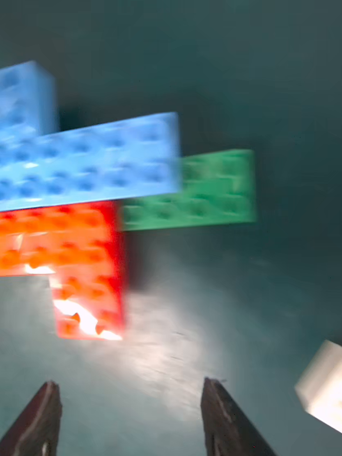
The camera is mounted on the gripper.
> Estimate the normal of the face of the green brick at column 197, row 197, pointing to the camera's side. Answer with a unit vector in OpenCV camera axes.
x=-0.03, y=0.13, z=-0.99
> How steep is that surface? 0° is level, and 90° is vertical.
4°
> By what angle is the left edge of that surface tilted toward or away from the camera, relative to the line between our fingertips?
12° away from the camera
